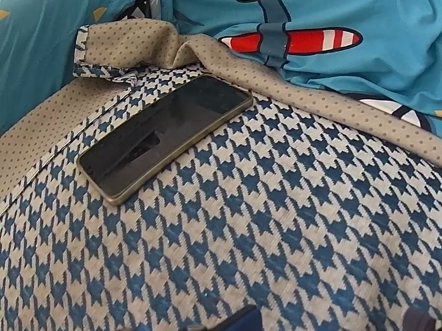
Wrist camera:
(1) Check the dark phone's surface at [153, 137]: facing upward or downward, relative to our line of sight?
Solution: up
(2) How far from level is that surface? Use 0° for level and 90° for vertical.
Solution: 2 degrees
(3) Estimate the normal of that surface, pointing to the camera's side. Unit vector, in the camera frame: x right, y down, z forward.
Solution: x=-0.10, y=-0.71, z=-0.70
